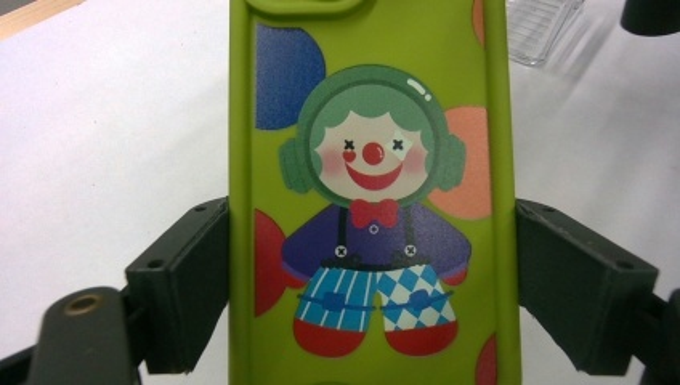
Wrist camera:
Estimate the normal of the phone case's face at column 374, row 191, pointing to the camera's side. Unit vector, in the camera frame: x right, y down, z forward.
(0.00, -0.05, -1.00)
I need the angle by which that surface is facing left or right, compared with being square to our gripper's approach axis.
0°
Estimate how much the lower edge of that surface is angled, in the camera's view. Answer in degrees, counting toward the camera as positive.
3
